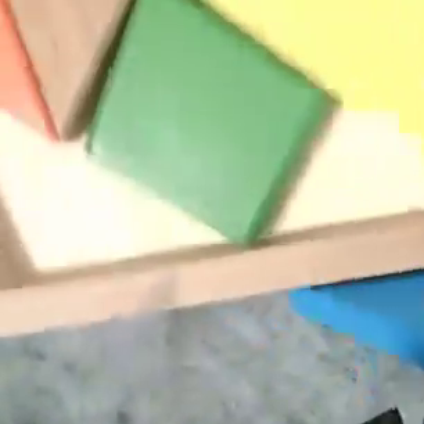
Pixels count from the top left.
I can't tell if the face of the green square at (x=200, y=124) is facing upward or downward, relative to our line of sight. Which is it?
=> downward
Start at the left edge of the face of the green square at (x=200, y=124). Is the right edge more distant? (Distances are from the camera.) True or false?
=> false
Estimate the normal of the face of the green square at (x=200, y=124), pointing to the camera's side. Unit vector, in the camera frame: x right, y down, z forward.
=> (-0.34, 0.27, -0.90)
